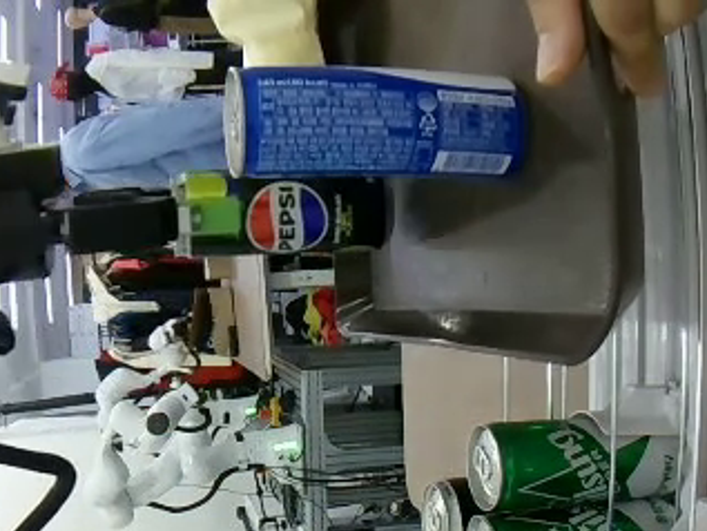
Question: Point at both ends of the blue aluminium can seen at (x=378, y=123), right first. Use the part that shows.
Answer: (x=529, y=136) and (x=225, y=120)

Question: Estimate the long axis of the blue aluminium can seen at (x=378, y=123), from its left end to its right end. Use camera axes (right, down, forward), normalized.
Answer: (0.96, -0.01, 0.29)

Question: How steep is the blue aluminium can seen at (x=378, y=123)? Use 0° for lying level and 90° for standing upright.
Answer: 88°

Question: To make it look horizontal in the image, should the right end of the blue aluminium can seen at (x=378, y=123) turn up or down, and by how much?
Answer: Turn it 3° up

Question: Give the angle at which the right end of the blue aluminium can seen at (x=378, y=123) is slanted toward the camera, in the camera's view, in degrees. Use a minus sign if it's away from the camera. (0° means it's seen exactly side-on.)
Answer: -19

